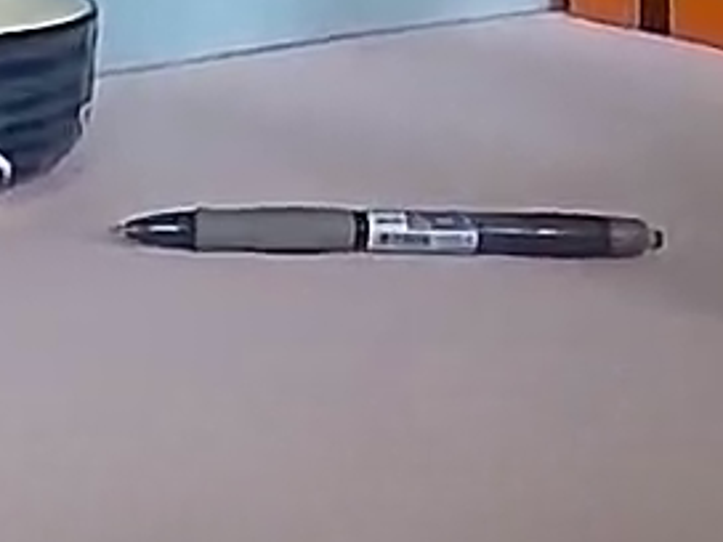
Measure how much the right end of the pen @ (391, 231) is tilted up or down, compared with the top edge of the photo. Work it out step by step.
Ends: right (660, 239); left (121, 230)
Result: down by 1°
